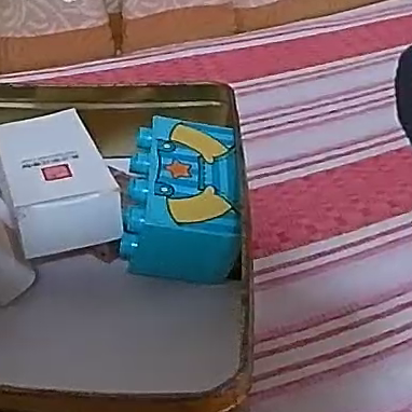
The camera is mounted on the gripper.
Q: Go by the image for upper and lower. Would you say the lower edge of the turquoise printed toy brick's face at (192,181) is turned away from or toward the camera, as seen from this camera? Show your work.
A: Normal (right, down, forward): [0.25, -0.66, -0.71]
Result: toward the camera
